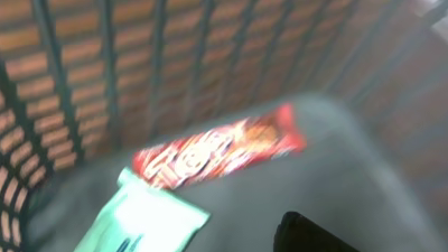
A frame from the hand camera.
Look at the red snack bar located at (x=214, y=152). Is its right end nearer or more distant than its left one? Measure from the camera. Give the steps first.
Ends: right (x=299, y=126); left (x=135, y=177)
Axis, left to right (right, down, forward): x=0.86, y=-0.26, z=0.43
Result: More distant
